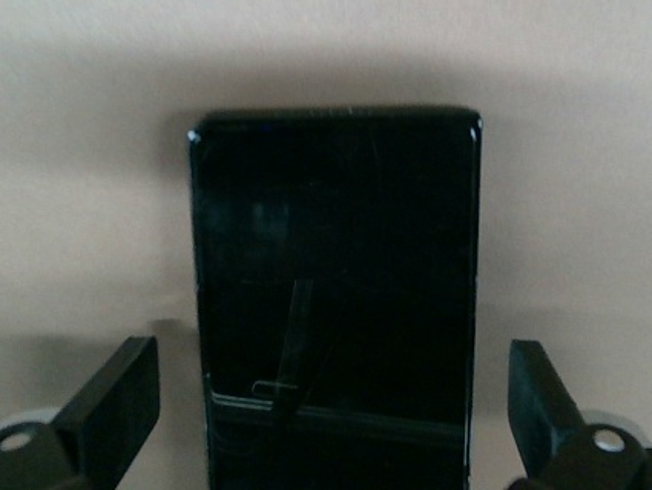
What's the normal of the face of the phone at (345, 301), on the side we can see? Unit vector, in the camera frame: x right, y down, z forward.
(0.00, 0.38, -0.93)
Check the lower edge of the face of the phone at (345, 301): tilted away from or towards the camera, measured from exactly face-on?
away from the camera
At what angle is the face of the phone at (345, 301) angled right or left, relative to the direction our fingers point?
right by 4 degrees
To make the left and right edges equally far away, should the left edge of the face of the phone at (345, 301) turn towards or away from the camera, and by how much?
turn it away from the camera by 2 degrees
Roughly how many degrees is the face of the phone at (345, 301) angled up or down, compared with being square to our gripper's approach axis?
down by 6 degrees
